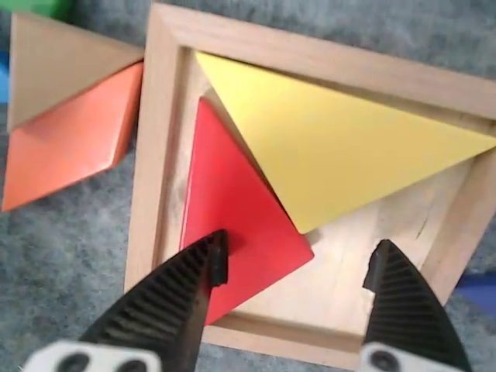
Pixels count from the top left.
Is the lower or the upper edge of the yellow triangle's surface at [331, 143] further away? lower
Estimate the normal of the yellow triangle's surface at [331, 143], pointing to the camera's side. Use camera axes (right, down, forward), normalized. (-0.09, 0.42, -0.90)
